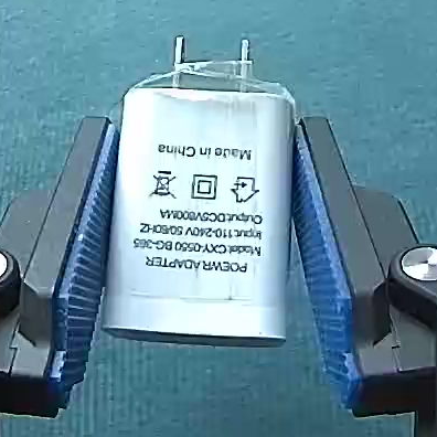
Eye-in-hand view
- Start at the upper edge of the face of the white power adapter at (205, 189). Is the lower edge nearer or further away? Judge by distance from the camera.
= Nearer.
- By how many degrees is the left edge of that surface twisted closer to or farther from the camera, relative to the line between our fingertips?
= 0°.
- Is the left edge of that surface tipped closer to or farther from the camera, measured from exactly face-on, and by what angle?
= 1° farther.
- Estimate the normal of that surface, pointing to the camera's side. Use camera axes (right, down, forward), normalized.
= x=0.01, y=-0.26, z=-0.96
